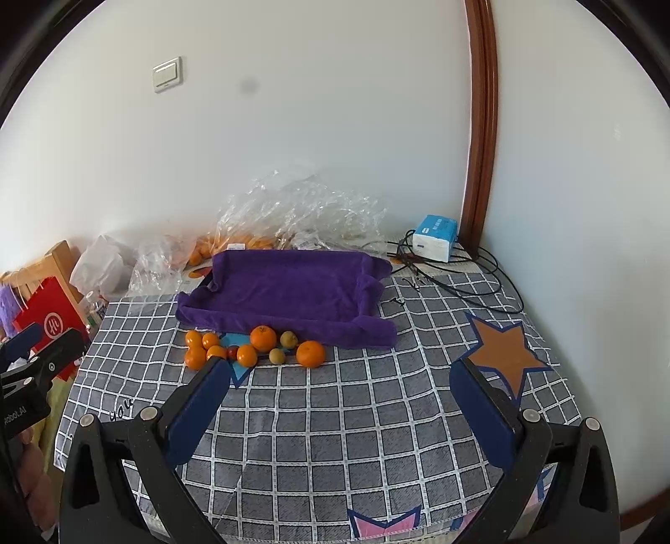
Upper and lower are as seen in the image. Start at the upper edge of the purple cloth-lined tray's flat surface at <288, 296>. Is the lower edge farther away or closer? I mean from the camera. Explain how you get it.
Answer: Normal (right, down, forward): [-0.05, -0.81, -0.59]
Result: Closer.
